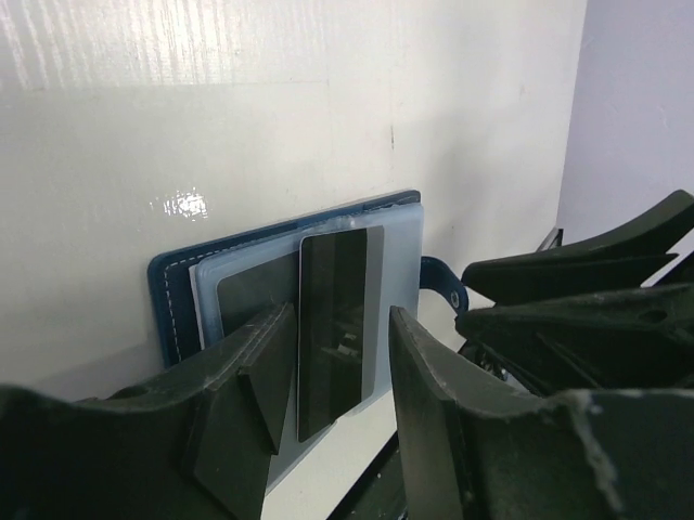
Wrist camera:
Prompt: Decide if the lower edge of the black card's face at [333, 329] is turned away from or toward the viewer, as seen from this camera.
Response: away

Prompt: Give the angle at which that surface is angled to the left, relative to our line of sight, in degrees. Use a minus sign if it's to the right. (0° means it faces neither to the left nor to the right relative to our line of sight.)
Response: -51

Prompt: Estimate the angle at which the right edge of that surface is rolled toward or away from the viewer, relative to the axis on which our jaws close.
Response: away by 51 degrees

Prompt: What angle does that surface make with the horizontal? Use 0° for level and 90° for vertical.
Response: 5 degrees

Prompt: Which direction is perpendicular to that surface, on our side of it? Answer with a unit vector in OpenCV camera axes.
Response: x=0.76, y=0.20, z=-0.62

